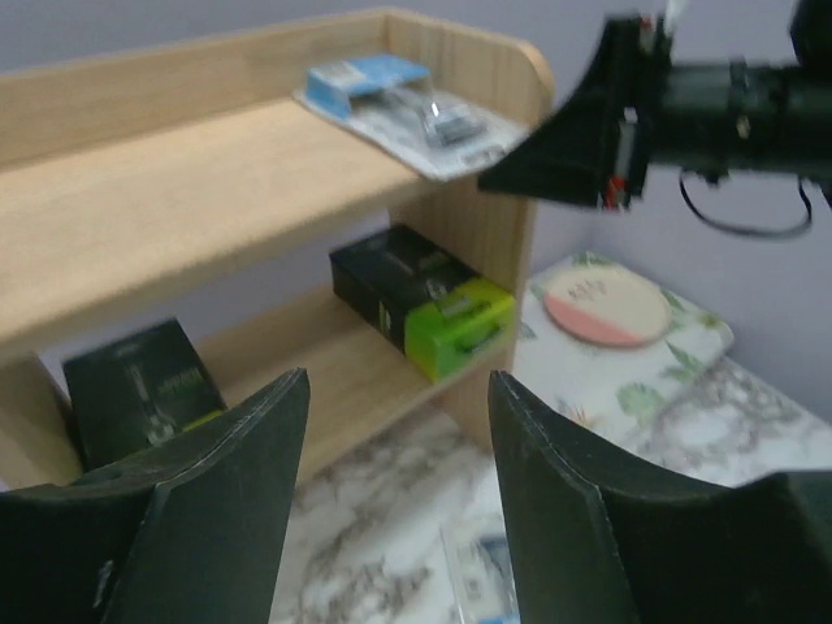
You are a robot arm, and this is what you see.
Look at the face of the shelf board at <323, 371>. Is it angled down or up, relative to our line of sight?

up

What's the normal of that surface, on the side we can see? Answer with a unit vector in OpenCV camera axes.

(-0.01, -0.75, -0.67)

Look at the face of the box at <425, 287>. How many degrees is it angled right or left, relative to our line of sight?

0 degrees

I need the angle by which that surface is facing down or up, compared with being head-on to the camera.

up by 51 degrees

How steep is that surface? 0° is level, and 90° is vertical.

2 degrees

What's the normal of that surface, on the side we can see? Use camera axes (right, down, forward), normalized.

(-0.02, -0.75, -0.66)

